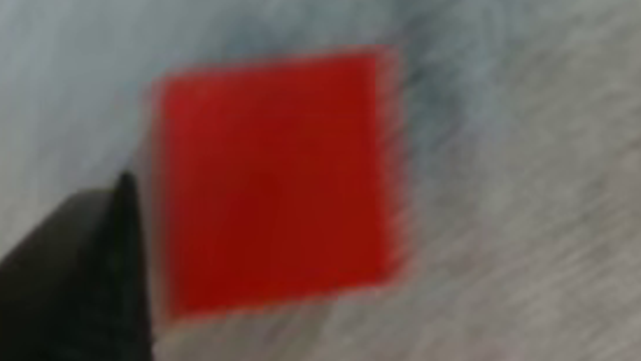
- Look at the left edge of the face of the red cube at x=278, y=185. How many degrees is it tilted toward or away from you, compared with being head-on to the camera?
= 2 deg toward
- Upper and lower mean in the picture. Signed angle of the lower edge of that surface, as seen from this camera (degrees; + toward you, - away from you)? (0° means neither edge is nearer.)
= -6
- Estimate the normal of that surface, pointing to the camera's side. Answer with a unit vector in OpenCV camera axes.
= [0.06, 0.11, -0.99]
